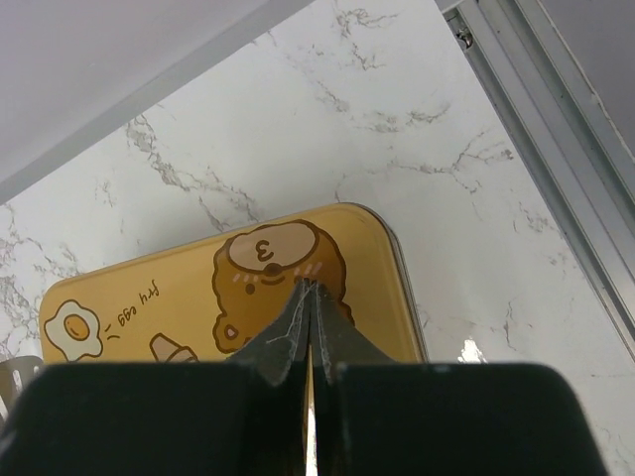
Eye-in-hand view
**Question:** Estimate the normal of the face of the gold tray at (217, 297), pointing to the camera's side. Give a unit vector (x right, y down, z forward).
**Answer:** x=-0.28, y=-0.05, z=-0.96

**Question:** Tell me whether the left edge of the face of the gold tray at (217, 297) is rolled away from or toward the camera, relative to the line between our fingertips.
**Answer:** Away.

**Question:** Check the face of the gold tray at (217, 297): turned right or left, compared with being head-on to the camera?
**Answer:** Left.

